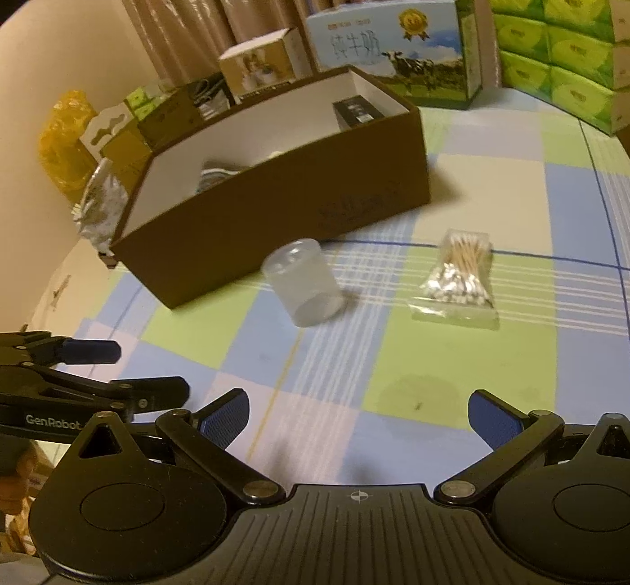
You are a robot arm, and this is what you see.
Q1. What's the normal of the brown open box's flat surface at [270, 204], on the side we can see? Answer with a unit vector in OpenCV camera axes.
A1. (0.20, 0.73, -0.65)

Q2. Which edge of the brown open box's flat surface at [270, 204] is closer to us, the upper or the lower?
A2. Upper.

